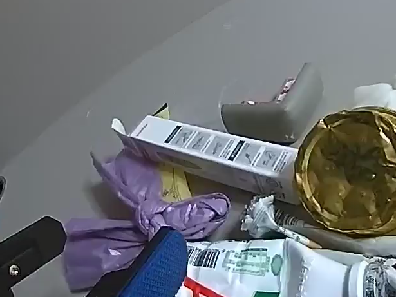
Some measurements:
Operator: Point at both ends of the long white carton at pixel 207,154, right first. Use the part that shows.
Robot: 304,180 and 111,125
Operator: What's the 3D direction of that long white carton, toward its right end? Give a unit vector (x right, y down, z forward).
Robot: (0.81, 0.22, -0.55)
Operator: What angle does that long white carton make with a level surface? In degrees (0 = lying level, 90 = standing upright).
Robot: 8 deg
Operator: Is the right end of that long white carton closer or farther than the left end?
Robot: closer
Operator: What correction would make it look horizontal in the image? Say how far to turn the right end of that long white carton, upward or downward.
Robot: turn it upward by 16 deg
